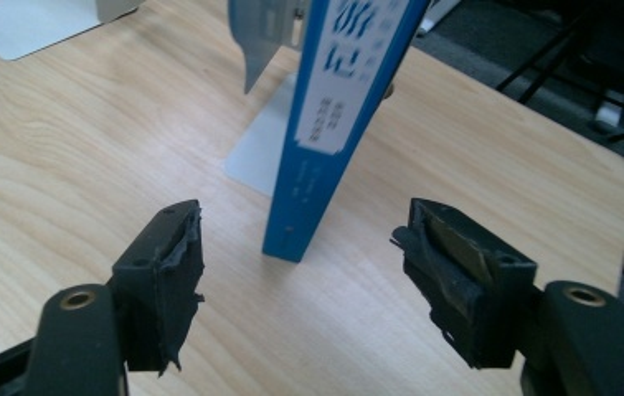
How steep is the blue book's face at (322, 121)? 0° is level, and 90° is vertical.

89 deg

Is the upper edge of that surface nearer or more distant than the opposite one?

Nearer

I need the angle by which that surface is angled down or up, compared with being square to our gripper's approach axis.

Down by 40 deg

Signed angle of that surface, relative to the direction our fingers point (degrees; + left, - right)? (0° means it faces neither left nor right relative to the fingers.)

18

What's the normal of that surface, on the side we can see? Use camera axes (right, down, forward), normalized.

x=-0.19, y=0.82, z=-0.54

